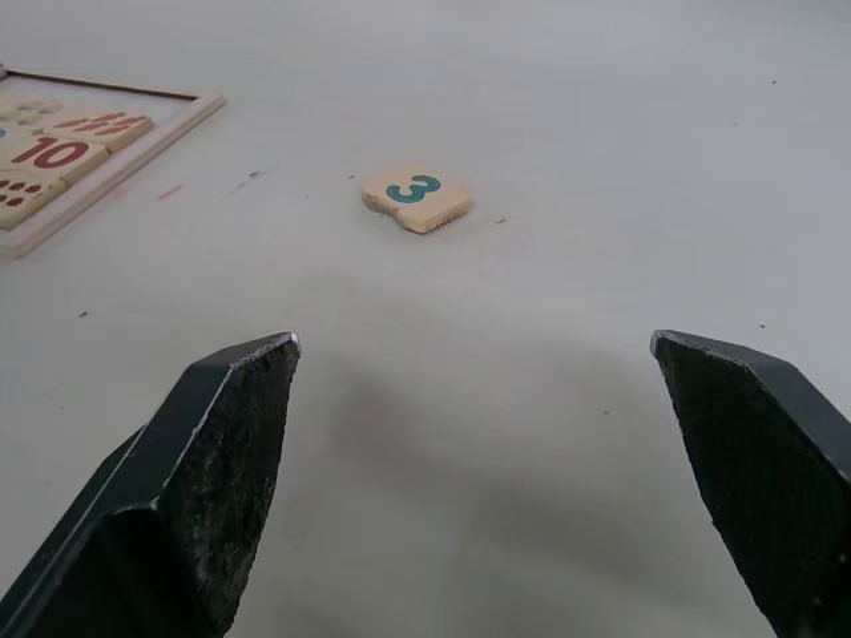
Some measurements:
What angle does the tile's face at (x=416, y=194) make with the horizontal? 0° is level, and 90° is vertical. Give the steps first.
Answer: Normal (right, down, forward): [0.03, -0.72, -0.70]
Up: [0.00, -0.72, -0.69]
Result: 2°
